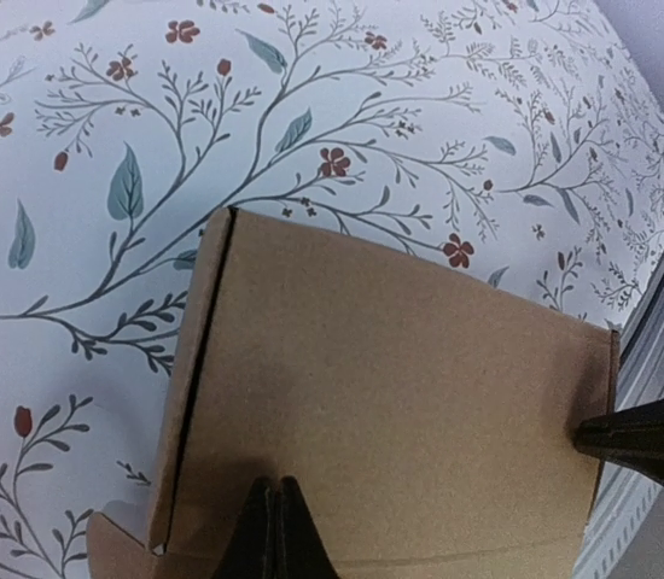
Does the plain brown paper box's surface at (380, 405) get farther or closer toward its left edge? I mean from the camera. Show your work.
Normal (right, down, forward): x=0.39, y=-0.13, z=-0.91
Result: closer
